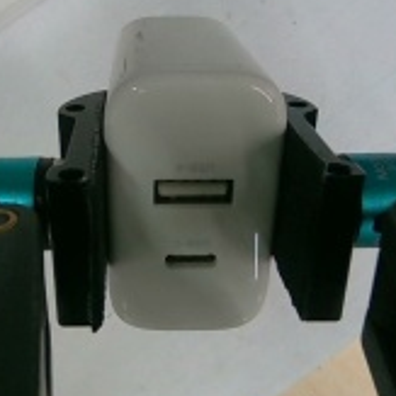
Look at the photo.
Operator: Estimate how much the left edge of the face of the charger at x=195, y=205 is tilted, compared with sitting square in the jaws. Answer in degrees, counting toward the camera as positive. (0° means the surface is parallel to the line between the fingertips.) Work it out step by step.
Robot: Normal (right, down, forward): (0.13, 0.40, -0.91)
Line between the fingertips: (0.99, 0.00, 0.13)
Result: 0
